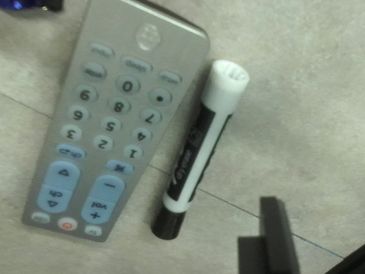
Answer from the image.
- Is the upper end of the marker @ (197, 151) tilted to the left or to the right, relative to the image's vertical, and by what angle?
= 22 degrees right
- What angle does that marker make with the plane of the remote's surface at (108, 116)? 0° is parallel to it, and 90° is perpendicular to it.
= 2 degrees
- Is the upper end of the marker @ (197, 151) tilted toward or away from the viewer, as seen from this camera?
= toward
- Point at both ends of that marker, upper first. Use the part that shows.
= (234, 62) and (161, 238)
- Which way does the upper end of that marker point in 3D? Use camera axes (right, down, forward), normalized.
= [0.28, -0.74, -0.61]
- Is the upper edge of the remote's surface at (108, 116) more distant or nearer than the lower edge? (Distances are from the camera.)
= nearer
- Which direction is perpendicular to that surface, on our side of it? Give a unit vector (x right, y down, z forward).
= [-0.05, 0.66, -0.75]
